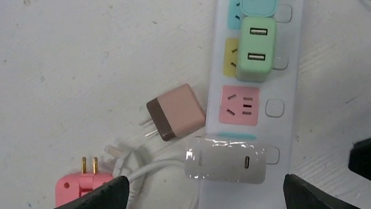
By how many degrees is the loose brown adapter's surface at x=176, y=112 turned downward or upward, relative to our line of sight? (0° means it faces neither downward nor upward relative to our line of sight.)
up by 6°

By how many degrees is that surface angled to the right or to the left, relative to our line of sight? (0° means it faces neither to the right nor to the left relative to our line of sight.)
left by 10°

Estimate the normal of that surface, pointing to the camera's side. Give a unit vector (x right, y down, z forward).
x=-0.14, y=-0.14, z=-0.98

